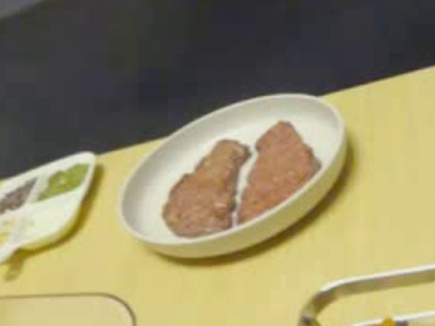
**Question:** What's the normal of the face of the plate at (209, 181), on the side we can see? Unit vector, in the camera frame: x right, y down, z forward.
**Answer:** [-0.48, -0.74, -0.47]

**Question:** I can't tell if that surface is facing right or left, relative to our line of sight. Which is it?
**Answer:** Left

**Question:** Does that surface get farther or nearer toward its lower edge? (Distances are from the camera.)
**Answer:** Nearer

